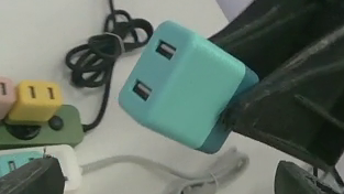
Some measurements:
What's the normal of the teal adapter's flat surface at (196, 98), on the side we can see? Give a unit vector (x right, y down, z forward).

x=0.48, y=0.35, z=-0.80

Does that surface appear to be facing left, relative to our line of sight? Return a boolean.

False

